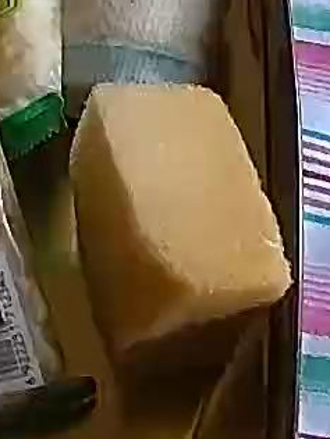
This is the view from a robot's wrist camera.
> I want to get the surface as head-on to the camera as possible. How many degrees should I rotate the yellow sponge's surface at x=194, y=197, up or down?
Turn it 36° down
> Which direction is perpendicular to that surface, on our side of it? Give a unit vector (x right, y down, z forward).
[0.06, -0.57, -0.82]
